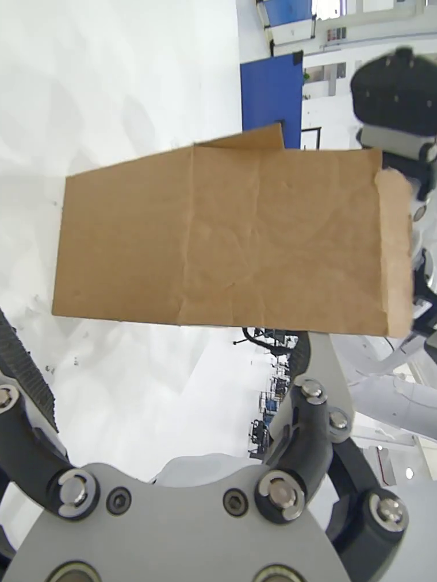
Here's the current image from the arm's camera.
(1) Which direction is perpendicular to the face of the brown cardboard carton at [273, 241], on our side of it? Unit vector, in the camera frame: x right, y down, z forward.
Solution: [-0.04, -0.12, -0.99]
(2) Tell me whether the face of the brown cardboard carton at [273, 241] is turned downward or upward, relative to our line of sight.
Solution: upward
